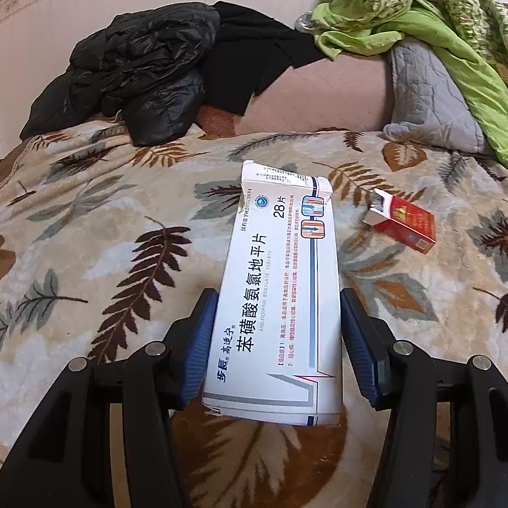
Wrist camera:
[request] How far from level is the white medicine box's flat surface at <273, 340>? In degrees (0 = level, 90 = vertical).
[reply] 10°
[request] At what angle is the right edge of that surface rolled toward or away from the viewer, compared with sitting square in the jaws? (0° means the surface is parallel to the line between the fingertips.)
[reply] away by 1°
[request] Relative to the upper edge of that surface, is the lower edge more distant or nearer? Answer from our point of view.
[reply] nearer
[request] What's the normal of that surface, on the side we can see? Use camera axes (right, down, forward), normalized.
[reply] [-0.04, -0.59, -0.81]
